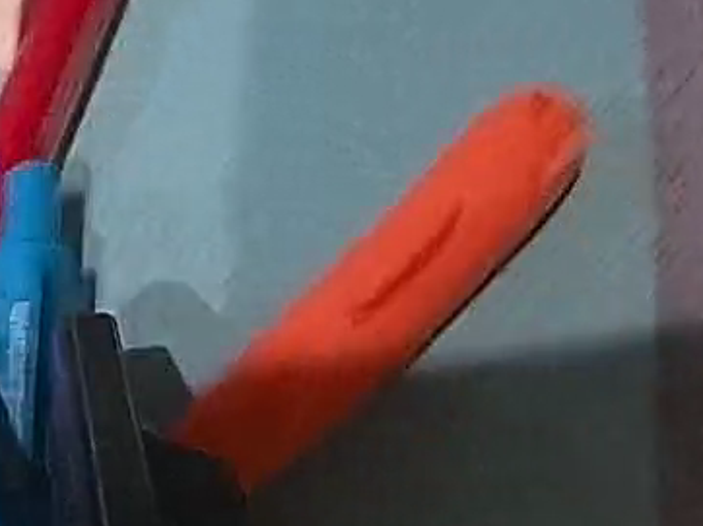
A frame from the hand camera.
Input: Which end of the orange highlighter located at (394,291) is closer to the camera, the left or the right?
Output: left
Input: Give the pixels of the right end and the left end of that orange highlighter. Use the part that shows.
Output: (576,100) and (202,471)
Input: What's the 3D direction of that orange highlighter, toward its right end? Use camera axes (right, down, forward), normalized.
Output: (0.71, -0.68, 0.18)
